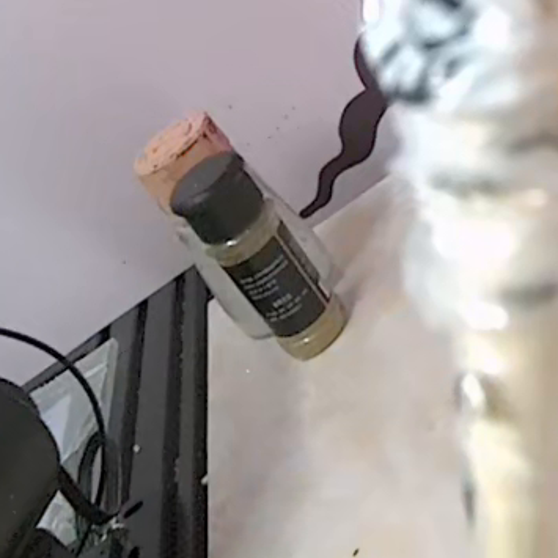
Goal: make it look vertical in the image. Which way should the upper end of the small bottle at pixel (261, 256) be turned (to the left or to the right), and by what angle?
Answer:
turn it 37 deg right
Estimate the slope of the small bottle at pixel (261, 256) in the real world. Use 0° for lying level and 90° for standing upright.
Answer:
89 deg
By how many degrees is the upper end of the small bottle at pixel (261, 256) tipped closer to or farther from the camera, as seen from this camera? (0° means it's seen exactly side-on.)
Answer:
22 deg closer
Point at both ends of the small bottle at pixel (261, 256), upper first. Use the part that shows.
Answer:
(193, 166) and (328, 346)
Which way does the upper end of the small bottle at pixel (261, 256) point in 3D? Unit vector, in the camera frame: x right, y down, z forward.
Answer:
[-0.57, -0.72, -0.40]
